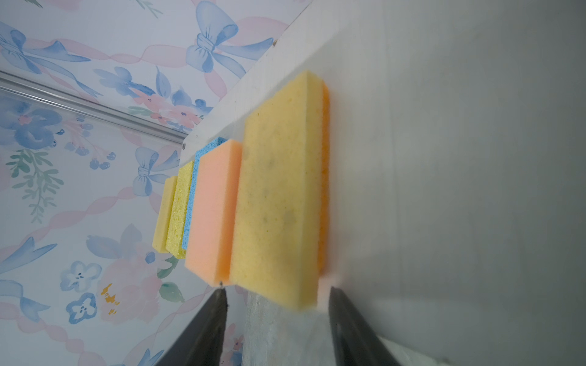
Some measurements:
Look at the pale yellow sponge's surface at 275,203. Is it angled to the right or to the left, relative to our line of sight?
Left
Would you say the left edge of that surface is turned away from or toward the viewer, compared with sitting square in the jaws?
Away
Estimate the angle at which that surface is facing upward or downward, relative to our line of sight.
10° up
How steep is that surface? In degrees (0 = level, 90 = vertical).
3°
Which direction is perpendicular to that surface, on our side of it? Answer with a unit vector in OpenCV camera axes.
(-0.70, -0.18, -0.69)
